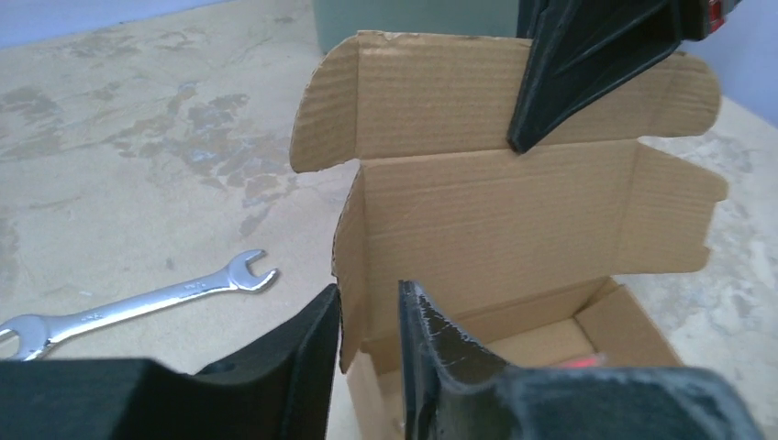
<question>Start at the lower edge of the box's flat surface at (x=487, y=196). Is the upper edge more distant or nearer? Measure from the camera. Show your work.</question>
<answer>Normal (right, down, forward): (0.34, 0.43, -0.83)
Result: nearer</answer>
